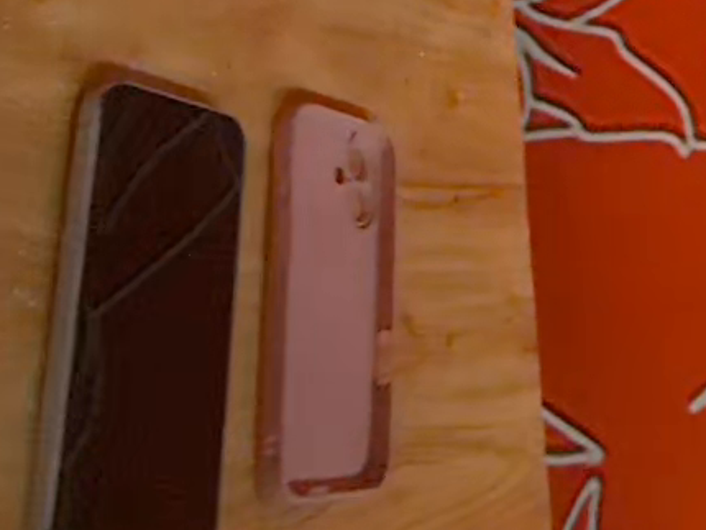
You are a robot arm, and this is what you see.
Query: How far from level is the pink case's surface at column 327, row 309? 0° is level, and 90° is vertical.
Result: 1 deg
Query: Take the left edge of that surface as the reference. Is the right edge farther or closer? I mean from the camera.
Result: farther
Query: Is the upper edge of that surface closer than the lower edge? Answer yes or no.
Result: no
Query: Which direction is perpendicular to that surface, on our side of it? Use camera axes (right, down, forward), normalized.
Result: [0.85, -0.12, -0.51]
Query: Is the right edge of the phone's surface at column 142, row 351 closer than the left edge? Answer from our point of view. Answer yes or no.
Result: no
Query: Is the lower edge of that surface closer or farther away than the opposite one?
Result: closer
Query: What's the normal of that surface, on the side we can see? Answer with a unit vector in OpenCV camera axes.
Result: [0.85, -0.13, -0.51]
